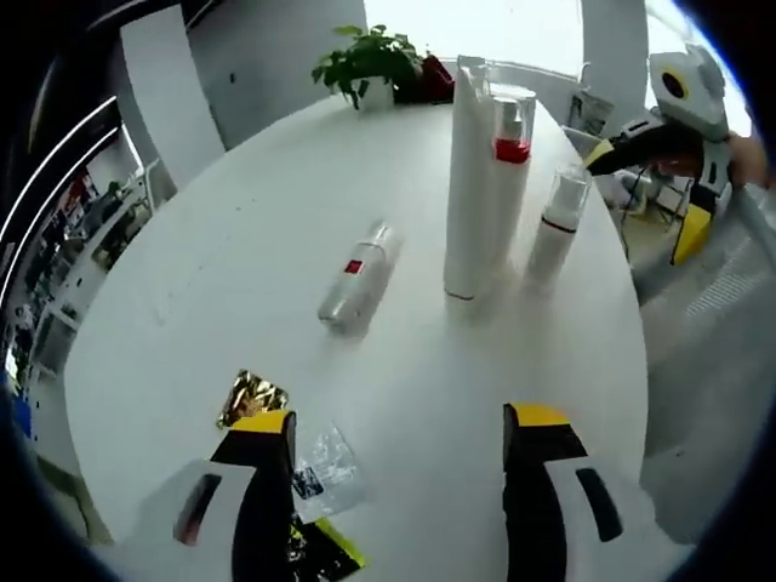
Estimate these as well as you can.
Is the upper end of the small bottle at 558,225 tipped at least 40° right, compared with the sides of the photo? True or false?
false
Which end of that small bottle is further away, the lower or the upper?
the lower end
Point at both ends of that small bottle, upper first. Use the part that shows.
576,165 and 535,283
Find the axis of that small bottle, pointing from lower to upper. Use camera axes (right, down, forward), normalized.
(-0.07, -0.67, -0.74)
